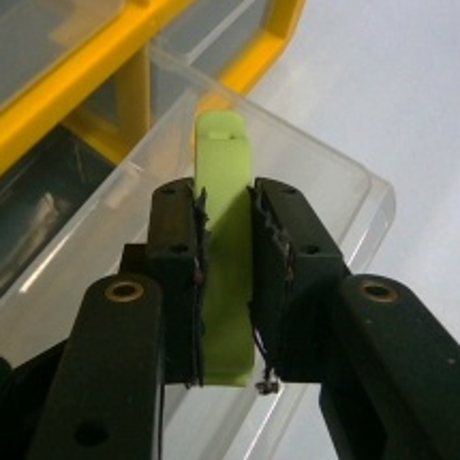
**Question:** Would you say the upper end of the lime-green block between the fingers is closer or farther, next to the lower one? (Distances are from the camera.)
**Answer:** Farther.

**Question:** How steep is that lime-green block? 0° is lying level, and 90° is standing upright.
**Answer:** 12°.

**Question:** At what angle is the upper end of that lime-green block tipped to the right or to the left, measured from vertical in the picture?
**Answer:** Left by 2°.

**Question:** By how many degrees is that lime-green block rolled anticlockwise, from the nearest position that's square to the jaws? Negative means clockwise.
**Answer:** 0

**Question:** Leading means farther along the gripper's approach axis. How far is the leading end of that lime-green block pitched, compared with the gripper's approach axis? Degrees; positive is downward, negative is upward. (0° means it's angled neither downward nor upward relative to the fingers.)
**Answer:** -57

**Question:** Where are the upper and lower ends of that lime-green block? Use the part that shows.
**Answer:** (222,111) and (229,384)

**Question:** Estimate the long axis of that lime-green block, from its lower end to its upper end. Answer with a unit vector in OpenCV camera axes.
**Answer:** (-0.03, -0.98, 0.21)

